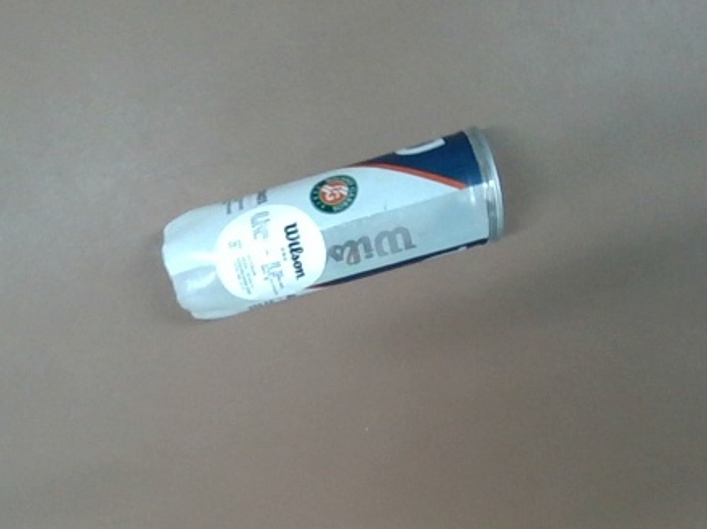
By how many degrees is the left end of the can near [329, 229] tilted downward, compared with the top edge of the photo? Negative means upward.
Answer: 17
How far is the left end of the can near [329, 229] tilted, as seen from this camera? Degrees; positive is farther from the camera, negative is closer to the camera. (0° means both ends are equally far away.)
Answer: 1
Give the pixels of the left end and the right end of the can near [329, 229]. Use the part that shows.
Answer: [169, 278] and [498, 178]
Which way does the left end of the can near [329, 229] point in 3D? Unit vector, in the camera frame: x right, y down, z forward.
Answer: x=-0.96, y=0.27, z=-0.01
